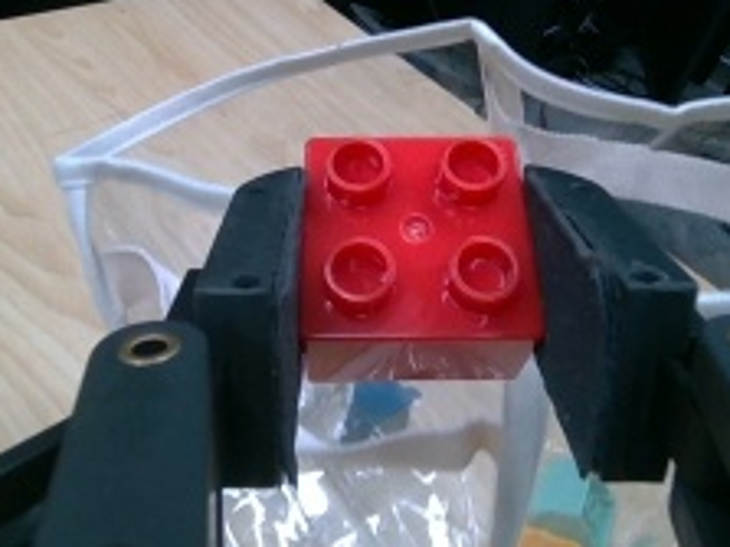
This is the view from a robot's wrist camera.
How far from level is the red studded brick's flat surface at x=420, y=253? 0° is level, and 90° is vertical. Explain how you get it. Normal (right, down, forward): x=0.01, y=-0.42, z=-0.91
Up: x=0.21, y=-0.68, z=-0.71
Result: 22 degrees
